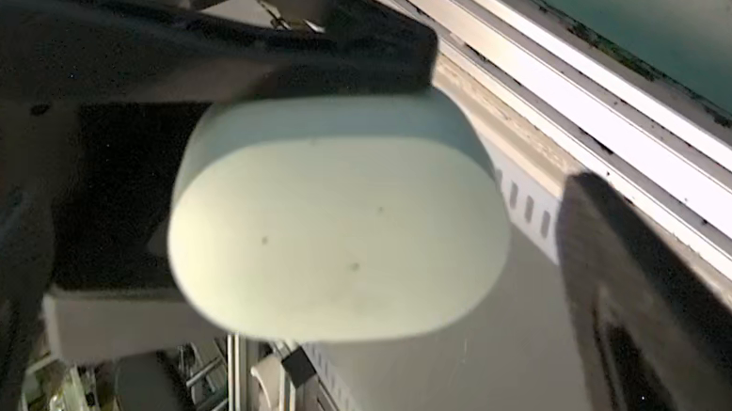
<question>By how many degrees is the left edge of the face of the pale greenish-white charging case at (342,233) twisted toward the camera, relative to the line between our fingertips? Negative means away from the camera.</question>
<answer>-4</answer>
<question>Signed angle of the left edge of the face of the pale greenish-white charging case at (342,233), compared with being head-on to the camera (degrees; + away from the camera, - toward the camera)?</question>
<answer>-1</answer>
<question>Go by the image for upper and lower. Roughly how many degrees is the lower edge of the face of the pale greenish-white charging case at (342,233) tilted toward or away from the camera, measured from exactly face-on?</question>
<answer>Away by 30 degrees</answer>
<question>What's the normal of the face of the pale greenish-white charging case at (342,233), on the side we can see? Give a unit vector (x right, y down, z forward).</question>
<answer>x=0.05, y=0.48, z=-0.88</answer>
